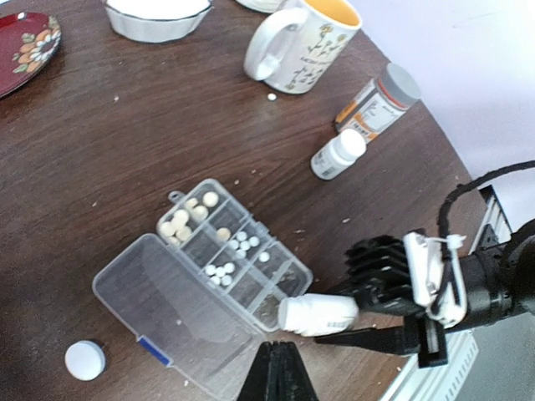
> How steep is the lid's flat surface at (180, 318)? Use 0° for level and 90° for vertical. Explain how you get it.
Normal (right, down, forward): x=0.37, y=-0.35, z=-0.86
Up: x=0.37, y=-0.36, z=-0.86
Result: 0 degrees.
